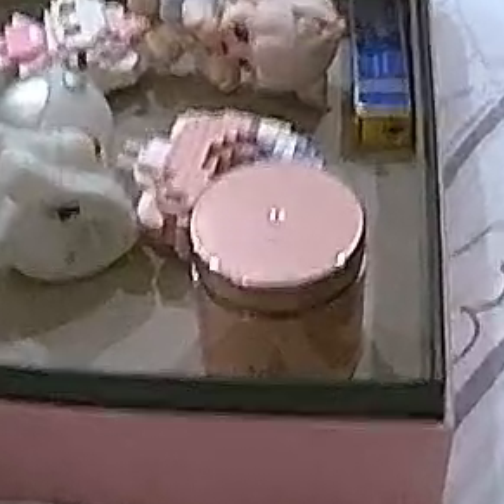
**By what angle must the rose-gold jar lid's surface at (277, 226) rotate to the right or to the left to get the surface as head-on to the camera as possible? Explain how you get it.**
Normal (right, down, forward): [-0.06, -0.64, -0.77]
Result: Turn it right by 4 degrees.

